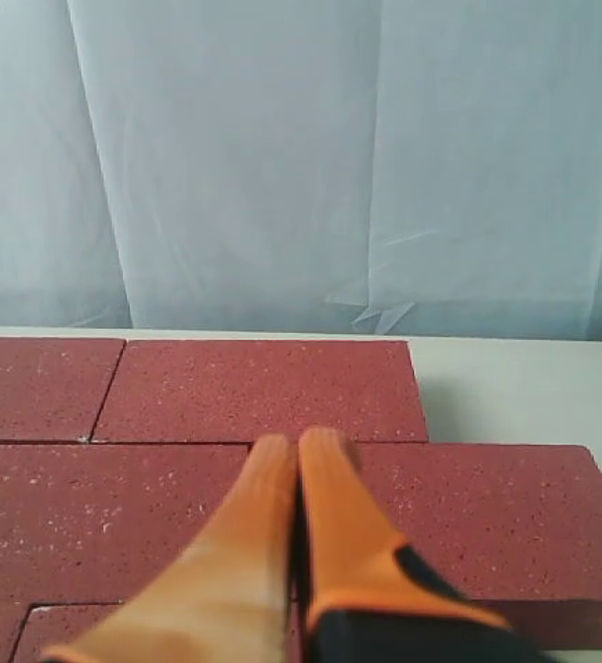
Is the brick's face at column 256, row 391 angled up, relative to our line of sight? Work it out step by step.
Normal (right, down, forward): [0.01, -0.81, -0.58]
Result: yes
